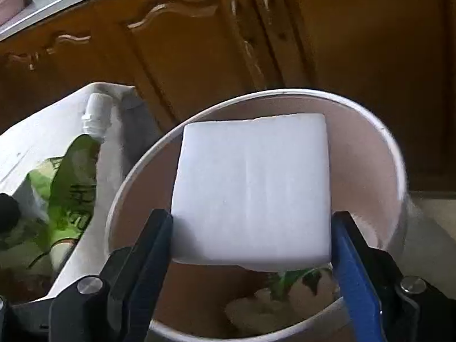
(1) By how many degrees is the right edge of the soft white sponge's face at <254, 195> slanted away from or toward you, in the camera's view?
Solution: 10 deg toward.
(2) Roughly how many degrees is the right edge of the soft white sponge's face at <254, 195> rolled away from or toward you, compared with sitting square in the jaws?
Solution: 11 deg toward.
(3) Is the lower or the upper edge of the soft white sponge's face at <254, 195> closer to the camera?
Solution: Lower.
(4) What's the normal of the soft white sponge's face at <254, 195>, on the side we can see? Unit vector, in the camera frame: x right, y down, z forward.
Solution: [-0.23, -0.47, -0.85]
